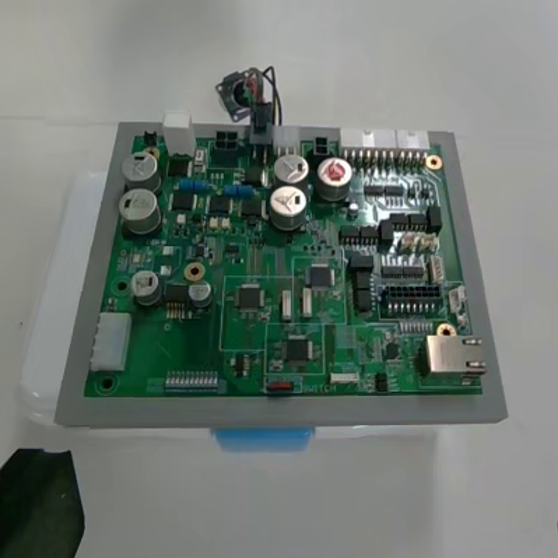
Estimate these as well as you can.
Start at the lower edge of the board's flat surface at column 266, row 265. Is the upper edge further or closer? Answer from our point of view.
Further
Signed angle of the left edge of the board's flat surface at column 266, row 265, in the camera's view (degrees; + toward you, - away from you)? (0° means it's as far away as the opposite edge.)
-1
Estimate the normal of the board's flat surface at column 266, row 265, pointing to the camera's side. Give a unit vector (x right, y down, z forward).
[0.00, -0.39, -0.92]
